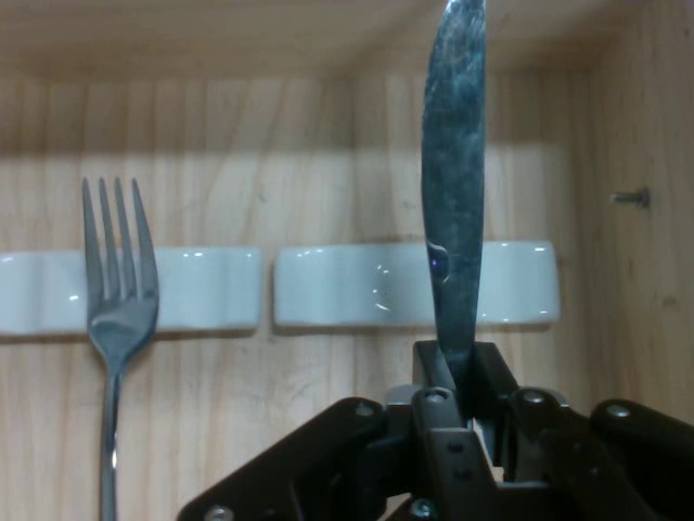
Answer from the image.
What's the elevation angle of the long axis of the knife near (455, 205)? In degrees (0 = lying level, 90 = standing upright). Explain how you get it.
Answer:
Ends: upper (454, 0); lower (457, 399)
Axis, lower to upper (right, down, forward): x=-0.04, y=-0.98, z=-0.22
Up: x=-0.02, y=-0.18, z=-0.98
Result: 23°.
